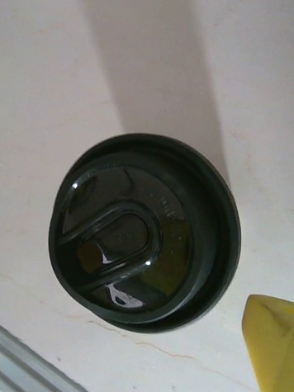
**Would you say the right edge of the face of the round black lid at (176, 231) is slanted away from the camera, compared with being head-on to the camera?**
no

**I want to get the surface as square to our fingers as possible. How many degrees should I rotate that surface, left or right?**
turn it right by 30 degrees

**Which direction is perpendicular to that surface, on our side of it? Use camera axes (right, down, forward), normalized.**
x=-0.37, y=0.06, z=-0.93

